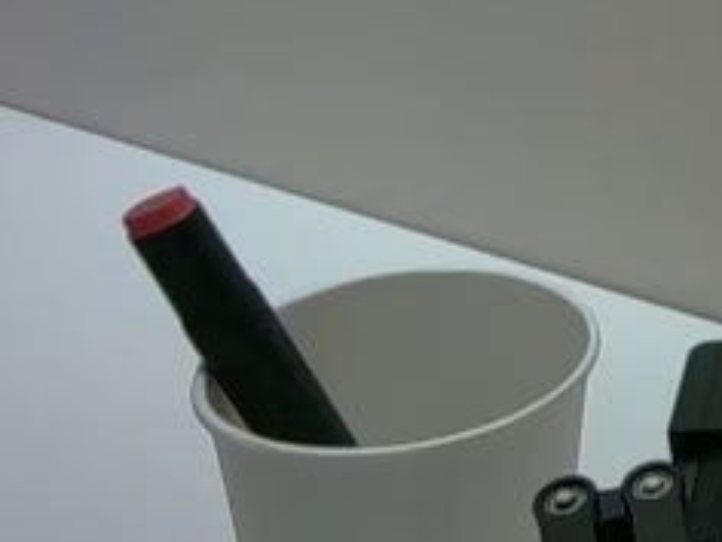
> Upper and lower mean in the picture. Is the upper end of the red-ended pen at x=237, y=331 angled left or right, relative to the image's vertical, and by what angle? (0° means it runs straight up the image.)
left by 33°
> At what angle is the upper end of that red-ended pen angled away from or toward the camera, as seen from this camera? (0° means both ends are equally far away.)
toward by 15°
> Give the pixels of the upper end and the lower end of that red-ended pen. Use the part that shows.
x=148, y=197 and x=324, y=463
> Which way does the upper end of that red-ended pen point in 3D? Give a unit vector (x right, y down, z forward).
[-0.49, -0.83, -0.26]
